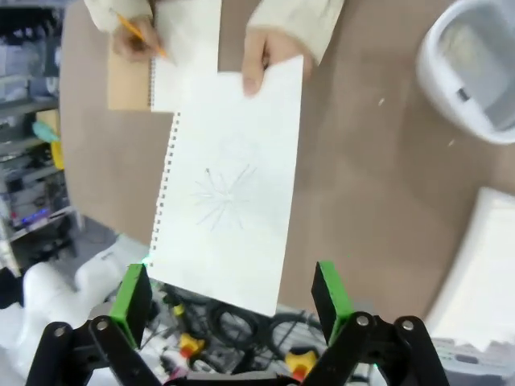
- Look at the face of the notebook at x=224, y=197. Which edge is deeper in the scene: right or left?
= the left edge
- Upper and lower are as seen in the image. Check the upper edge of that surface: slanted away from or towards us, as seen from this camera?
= away from us
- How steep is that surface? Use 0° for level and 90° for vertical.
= 31 deg
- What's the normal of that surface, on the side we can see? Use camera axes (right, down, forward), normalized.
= x=-0.36, y=-0.22, z=-0.91
